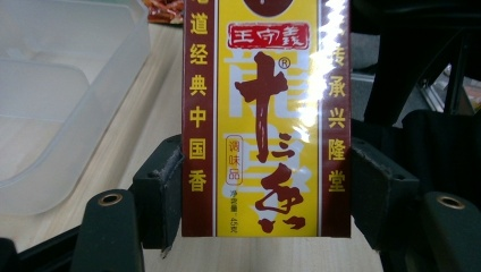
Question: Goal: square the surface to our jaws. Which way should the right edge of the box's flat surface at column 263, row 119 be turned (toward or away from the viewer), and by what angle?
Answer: Turn it away from the viewer by 1 deg

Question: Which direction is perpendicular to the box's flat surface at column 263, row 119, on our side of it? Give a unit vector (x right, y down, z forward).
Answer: [-0.02, -0.04, -1.00]

